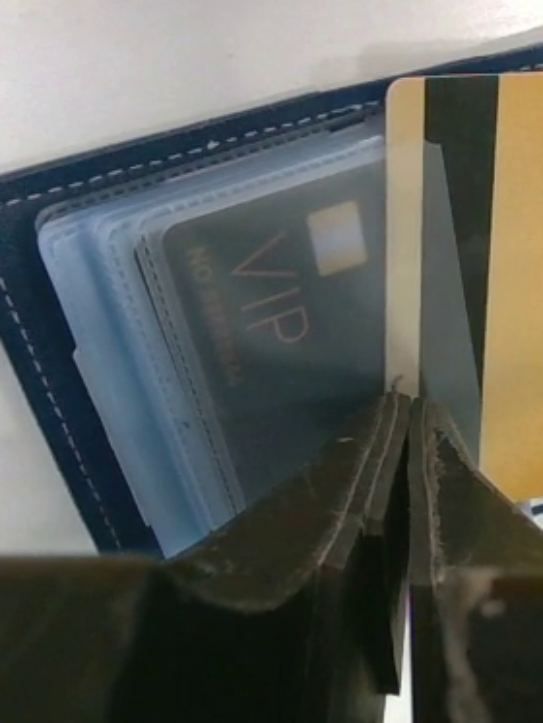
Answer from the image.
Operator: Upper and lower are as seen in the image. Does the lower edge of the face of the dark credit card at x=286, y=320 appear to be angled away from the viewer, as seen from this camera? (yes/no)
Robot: yes
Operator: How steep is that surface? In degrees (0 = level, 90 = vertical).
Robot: 2 deg
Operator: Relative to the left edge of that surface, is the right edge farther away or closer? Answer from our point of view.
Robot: farther away
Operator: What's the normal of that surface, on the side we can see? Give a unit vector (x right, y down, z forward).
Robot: x=0.27, y=0.42, z=-0.87
